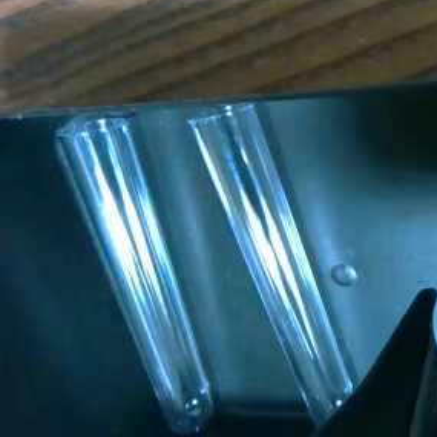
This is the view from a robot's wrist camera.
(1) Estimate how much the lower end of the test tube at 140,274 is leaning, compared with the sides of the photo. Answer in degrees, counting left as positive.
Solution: -21
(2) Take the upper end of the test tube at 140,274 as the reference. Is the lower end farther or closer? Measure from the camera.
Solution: farther
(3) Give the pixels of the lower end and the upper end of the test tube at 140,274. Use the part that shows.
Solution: 199,429 and 81,117
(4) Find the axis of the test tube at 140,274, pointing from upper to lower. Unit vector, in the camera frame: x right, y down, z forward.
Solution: x=0.26, y=0.91, z=0.33
